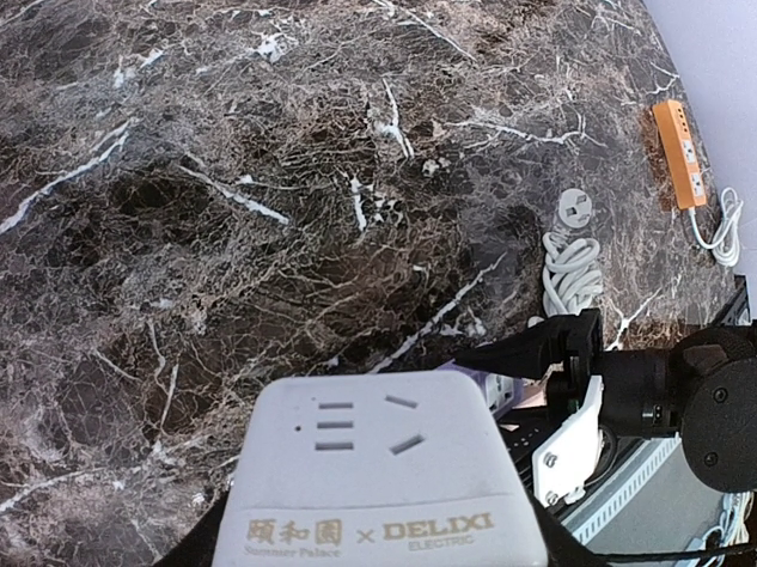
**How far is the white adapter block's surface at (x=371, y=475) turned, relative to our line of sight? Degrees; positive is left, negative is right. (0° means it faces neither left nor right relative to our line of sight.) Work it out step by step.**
Normal (right, down, forward): [-0.01, -0.90, -0.44]
Result: 1

